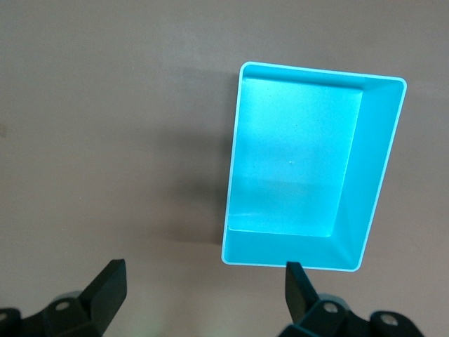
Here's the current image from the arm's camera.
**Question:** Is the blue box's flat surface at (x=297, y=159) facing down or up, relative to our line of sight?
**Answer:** down

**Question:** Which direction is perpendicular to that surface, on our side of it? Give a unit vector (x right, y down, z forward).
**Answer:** [0.02, 0.26, -0.97]

